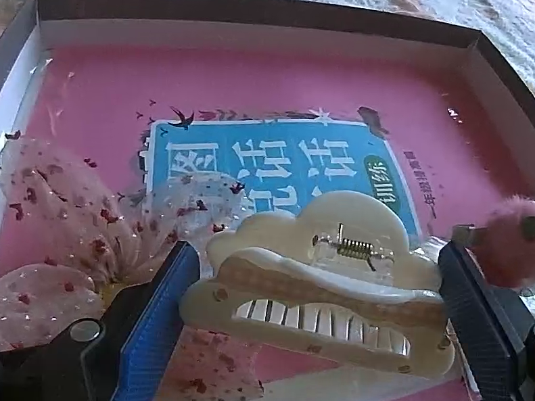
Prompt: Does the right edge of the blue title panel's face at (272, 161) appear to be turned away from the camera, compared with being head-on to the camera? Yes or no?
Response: yes

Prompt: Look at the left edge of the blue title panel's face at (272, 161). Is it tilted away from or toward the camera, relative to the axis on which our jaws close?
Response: toward

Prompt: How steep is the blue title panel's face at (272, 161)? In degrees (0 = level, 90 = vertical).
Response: 4 deg

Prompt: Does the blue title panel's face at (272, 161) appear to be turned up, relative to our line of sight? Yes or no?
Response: yes

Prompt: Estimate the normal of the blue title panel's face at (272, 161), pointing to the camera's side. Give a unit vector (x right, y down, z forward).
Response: (0.13, -0.58, -0.80)

